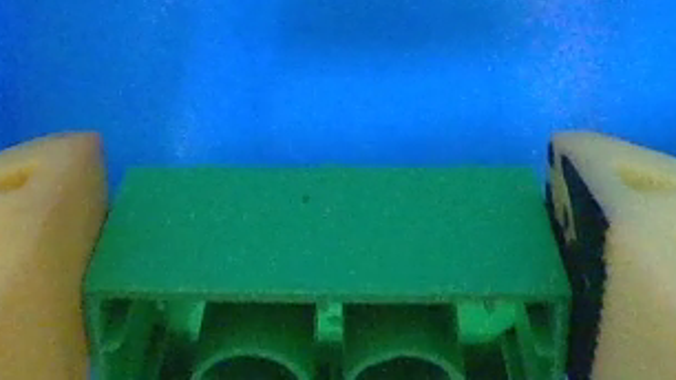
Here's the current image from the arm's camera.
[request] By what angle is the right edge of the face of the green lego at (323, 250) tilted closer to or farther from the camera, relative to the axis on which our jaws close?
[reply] 0 deg
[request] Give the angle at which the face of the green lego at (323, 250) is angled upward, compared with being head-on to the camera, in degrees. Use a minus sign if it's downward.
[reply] 44
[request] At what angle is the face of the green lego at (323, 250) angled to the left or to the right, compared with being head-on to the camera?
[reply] 1 deg left
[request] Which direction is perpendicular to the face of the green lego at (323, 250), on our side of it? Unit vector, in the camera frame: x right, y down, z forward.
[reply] x=-0.01, y=-0.73, z=-0.68
